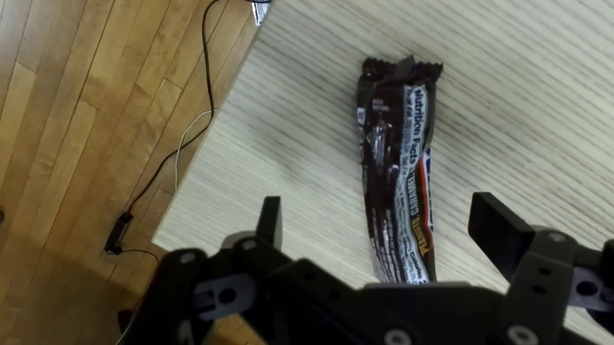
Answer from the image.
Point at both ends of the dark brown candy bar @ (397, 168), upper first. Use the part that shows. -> (393, 54) and (401, 283)
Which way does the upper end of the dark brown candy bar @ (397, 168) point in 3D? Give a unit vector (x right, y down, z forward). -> (-0.14, -0.90, -0.41)
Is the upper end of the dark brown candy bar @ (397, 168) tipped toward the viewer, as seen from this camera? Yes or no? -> yes
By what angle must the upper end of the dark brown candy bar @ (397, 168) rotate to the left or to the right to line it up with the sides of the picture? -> turn it 2° right
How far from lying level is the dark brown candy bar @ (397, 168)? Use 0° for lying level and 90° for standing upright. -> 1°
